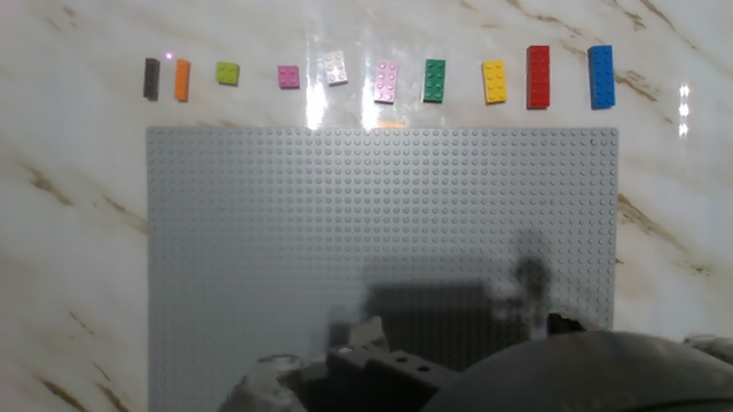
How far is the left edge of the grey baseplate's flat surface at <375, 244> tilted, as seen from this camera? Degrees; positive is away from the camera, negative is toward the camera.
0
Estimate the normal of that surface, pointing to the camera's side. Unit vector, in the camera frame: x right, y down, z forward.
[-0.02, 0.01, -1.00]
